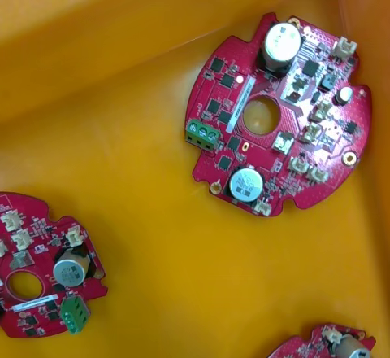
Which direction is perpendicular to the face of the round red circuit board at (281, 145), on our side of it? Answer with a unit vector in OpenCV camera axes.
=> (-0.07, 0.00, -1.00)
